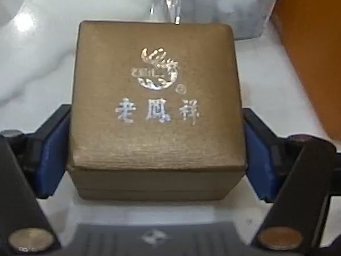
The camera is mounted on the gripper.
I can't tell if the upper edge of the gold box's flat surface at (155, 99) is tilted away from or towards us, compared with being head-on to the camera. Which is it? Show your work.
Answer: Normal (right, down, forward): x=0.08, y=-0.33, z=-0.94
Result: Away from us.
